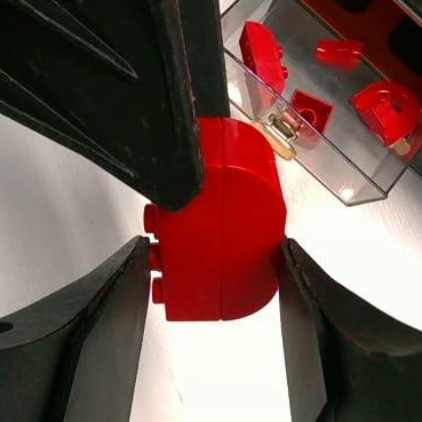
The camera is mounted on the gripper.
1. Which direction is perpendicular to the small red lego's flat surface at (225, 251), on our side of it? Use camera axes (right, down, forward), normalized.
(0.01, 0.55, -0.83)
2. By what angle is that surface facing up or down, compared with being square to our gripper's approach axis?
19° up
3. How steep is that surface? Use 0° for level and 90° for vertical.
40°
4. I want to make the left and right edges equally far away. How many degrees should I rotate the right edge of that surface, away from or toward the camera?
turn it 3° toward the camera
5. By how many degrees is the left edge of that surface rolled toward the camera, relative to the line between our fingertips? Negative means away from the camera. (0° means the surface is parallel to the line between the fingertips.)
4
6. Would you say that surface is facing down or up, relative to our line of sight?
down
